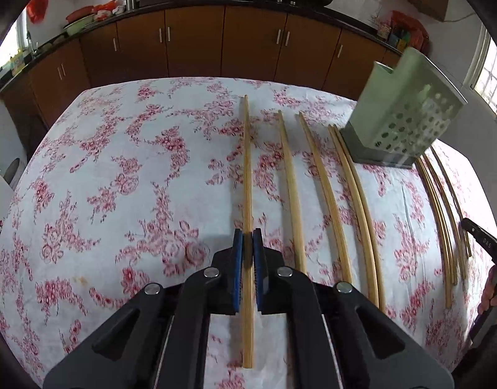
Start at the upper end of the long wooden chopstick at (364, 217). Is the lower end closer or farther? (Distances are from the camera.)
closer
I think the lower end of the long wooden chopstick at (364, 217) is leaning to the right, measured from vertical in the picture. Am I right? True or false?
true
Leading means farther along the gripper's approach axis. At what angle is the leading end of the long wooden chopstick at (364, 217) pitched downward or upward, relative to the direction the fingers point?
up by 41°
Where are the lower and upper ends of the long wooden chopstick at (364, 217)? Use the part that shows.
(379, 314) and (331, 124)
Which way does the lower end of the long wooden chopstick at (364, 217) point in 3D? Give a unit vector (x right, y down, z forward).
(-0.02, 0.85, -0.53)
